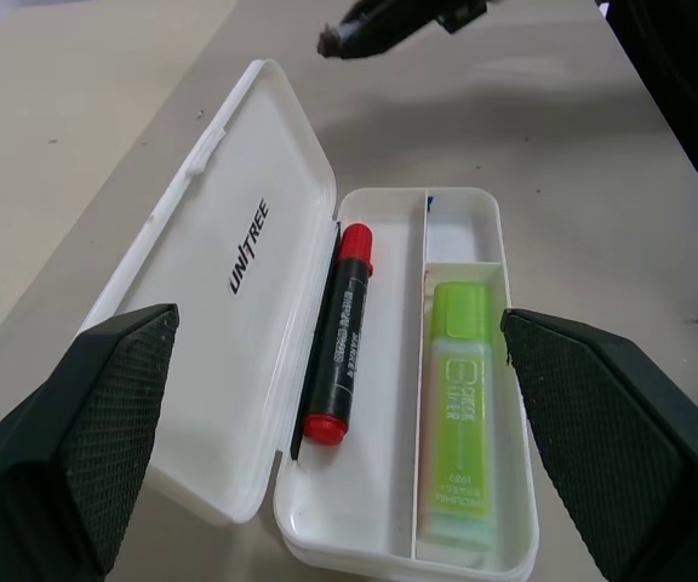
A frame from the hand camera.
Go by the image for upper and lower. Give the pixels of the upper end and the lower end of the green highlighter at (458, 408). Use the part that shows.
(461, 283) and (455, 546)

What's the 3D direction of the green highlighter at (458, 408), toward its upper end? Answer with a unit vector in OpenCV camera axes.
x=0.15, y=-0.76, z=0.63

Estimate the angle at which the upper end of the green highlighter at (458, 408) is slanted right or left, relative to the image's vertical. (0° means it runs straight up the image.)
1° right.

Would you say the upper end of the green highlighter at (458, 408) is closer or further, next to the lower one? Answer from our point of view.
Further.

